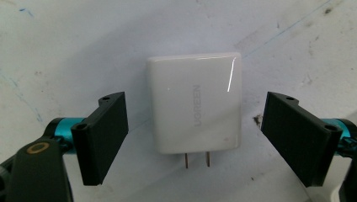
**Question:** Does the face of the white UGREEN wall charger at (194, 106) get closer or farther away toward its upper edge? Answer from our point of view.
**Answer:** Closer

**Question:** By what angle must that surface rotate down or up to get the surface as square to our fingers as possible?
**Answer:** Turn it 8° down

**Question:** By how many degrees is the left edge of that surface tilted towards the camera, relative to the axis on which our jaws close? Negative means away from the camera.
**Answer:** 2

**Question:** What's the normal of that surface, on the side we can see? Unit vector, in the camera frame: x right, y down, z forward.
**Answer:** (0.03, 0.17, -0.99)

